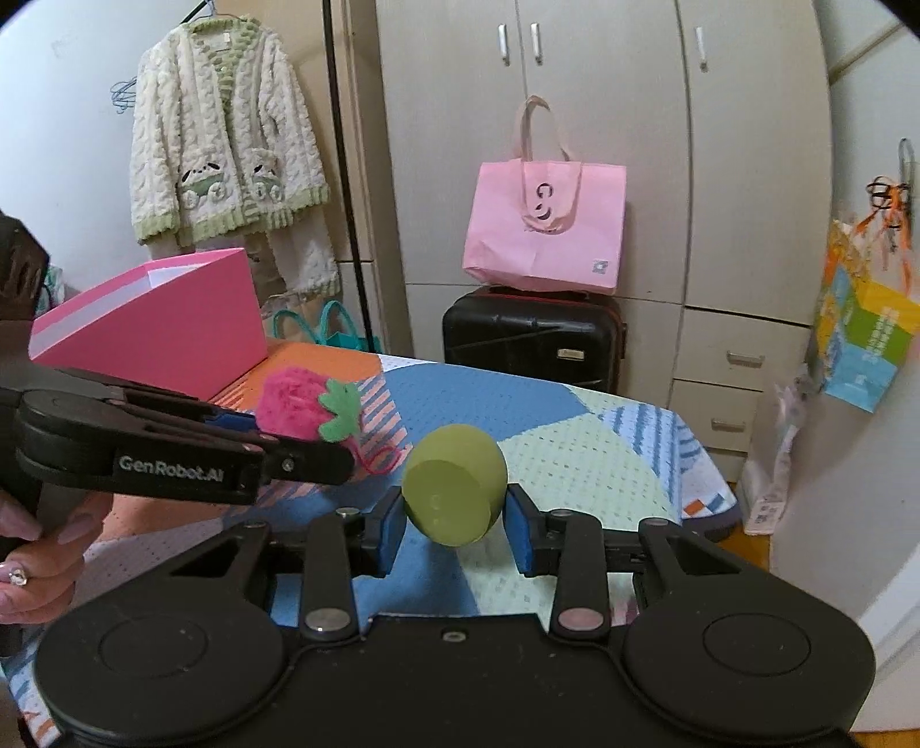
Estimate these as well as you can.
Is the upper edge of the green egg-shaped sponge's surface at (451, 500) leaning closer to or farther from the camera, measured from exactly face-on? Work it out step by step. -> Normal (right, down, forward): [-0.23, 0.14, -0.96]
Result: Closer
